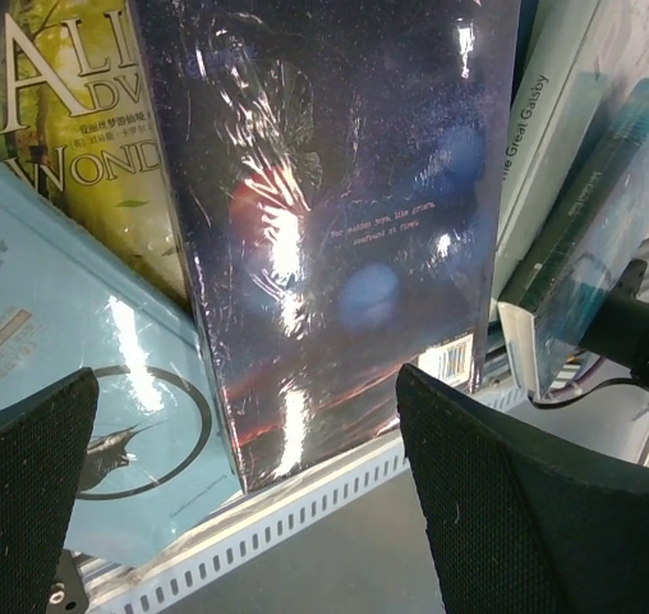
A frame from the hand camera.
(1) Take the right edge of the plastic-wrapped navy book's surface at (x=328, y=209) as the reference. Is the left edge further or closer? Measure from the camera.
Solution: Closer
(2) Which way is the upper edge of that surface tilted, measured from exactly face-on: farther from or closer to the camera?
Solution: Closer
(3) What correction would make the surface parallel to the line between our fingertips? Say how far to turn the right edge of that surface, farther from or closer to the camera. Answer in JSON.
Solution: {"turn": "closer", "degrees": 22}
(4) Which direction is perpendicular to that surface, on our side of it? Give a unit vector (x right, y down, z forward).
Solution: x=0.49, y=0.41, z=-0.77
